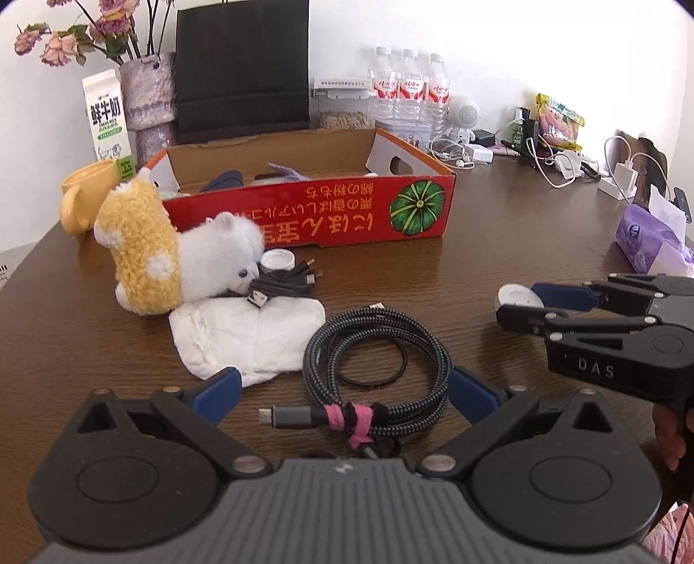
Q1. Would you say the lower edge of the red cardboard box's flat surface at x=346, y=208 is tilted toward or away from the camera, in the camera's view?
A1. Away

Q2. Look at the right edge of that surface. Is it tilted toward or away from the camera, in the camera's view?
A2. Away

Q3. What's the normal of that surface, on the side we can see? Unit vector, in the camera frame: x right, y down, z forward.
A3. x=0.26, y=0.64, z=-0.73

